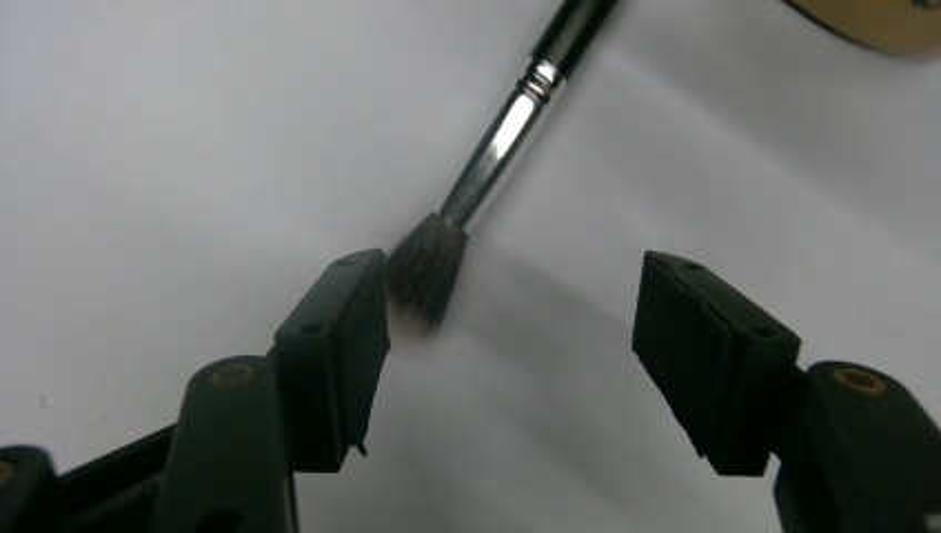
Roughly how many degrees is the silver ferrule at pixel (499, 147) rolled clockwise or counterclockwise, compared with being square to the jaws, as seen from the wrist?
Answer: CW by 35 deg
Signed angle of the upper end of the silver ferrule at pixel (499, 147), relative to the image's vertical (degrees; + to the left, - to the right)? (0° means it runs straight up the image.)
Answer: -34
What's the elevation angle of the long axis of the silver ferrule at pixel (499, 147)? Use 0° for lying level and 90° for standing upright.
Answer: 2 deg
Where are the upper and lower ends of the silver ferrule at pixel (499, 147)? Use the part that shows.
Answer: (554, 67) and (449, 221)
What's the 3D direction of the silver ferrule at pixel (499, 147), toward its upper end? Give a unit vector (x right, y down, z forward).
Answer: [0.57, -0.81, -0.12]
